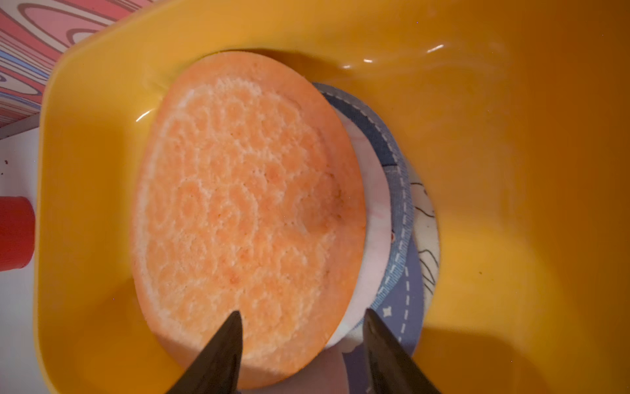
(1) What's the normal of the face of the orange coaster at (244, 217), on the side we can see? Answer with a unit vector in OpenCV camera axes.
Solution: [-0.34, -0.02, -0.94]
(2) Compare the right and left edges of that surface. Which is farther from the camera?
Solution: Left
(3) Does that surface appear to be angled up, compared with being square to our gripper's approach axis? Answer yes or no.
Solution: Yes
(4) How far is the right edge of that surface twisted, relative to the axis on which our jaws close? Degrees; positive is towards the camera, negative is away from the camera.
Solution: 22
